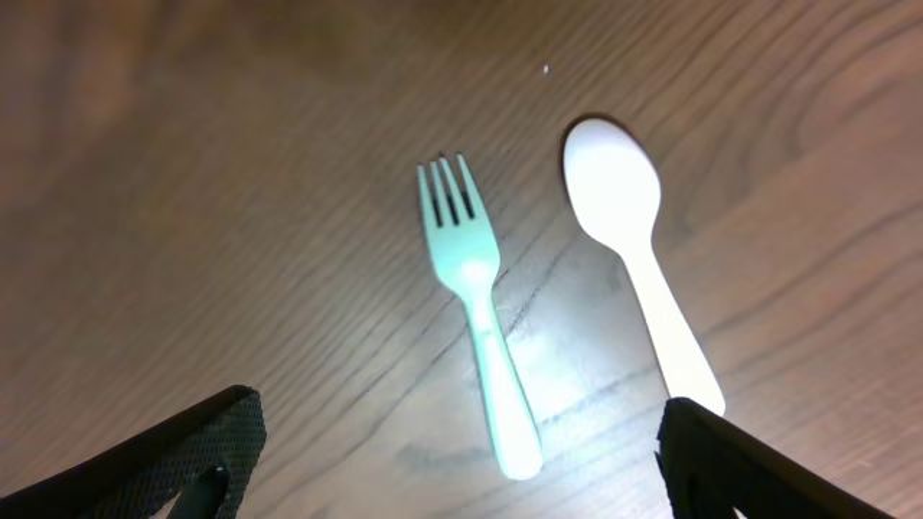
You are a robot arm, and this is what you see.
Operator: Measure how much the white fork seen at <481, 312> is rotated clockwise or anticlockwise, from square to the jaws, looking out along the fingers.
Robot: anticlockwise by 15 degrees
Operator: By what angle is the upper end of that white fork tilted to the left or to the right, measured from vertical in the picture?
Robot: left by 15 degrees
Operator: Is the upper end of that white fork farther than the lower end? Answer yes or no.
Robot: no
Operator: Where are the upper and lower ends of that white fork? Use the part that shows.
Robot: <438, 158> and <526, 479>
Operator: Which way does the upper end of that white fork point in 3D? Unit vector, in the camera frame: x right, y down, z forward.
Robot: x=-0.24, y=-0.87, z=-0.43
